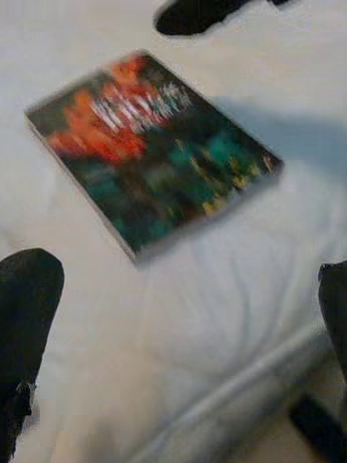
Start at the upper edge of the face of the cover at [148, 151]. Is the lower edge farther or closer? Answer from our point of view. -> Closer.
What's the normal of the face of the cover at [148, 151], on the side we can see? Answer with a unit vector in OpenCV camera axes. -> x=-0.04, y=-0.53, z=-0.84
